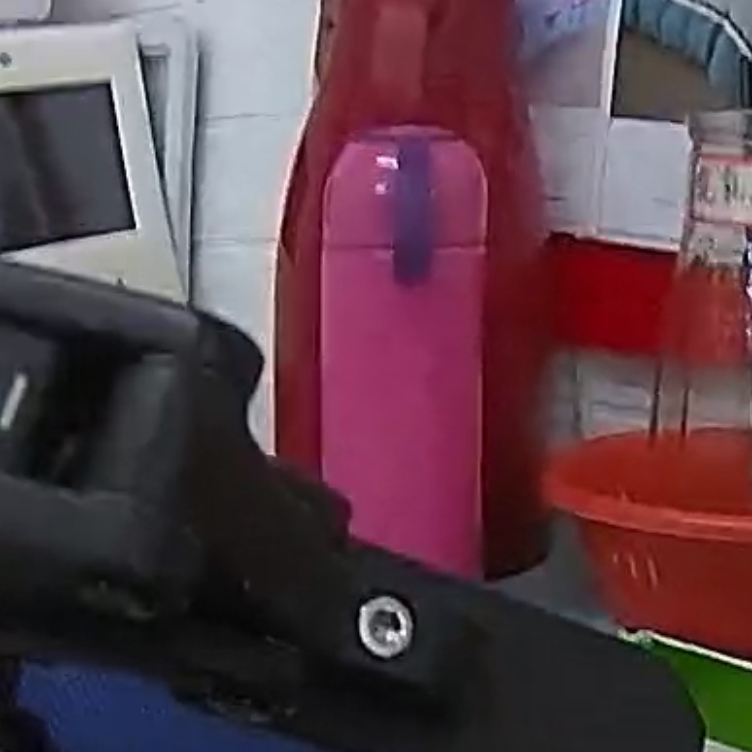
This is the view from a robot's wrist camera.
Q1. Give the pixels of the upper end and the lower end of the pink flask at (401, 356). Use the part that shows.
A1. (394, 128) and (420, 583)

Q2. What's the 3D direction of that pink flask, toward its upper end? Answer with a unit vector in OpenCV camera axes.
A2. [-0.09, -0.98, -0.19]

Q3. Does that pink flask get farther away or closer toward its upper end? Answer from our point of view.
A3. closer

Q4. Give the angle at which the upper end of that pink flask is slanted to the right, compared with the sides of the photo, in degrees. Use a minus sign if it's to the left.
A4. -3

